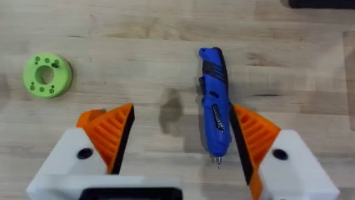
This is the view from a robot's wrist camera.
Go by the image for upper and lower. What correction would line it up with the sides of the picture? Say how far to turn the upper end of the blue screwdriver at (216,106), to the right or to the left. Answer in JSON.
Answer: {"turn": "right", "degrees": 3}
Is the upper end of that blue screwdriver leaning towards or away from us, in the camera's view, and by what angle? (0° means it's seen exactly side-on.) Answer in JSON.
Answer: {"direction": "away", "degrees": 1}
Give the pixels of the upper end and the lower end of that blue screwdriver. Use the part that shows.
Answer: (212,46) and (219,168)
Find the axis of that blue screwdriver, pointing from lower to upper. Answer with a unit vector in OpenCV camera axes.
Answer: x=-0.04, y=-1.00, z=0.05
